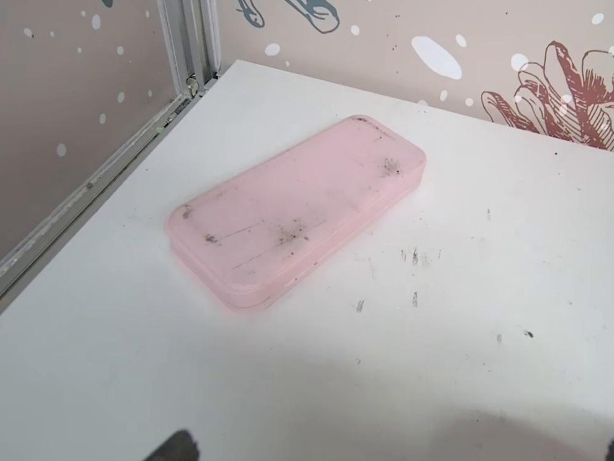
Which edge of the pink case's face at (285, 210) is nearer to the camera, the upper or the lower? The lower edge.
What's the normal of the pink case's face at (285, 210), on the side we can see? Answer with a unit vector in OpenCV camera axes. x=0.01, y=-0.68, z=-0.74
